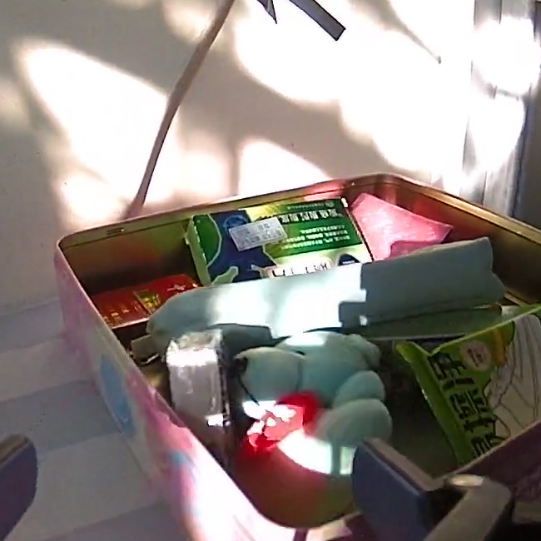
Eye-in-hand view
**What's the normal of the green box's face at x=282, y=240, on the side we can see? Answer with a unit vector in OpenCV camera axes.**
(0.21, -0.55, -0.81)

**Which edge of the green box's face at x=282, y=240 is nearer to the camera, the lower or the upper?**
Lower.

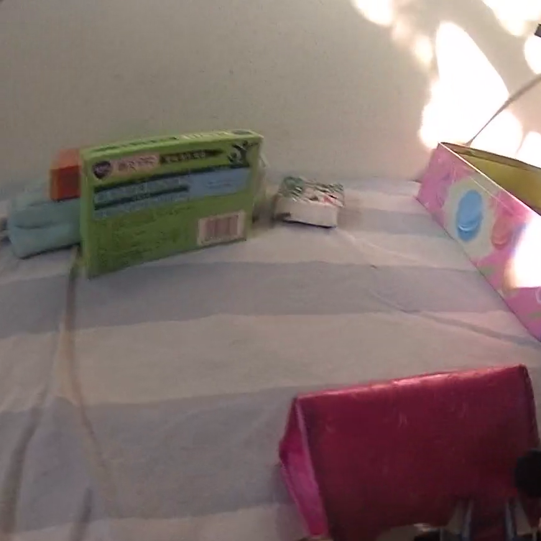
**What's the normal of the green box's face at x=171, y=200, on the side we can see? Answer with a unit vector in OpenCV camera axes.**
(0.51, 0.44, -0.74)

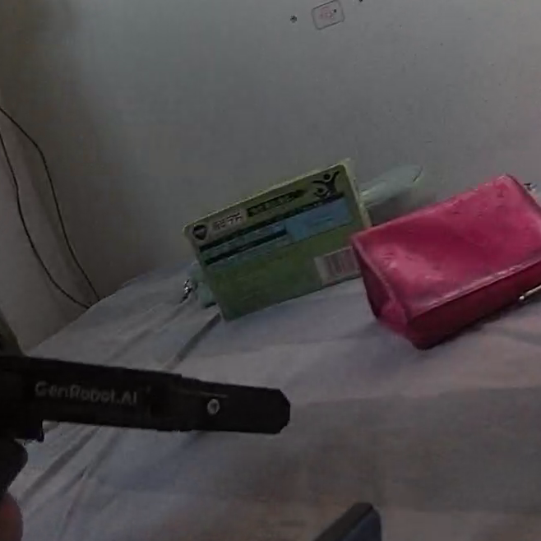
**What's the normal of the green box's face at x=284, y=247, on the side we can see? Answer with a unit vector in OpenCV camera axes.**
(-0.21, 0.33, -0.92)

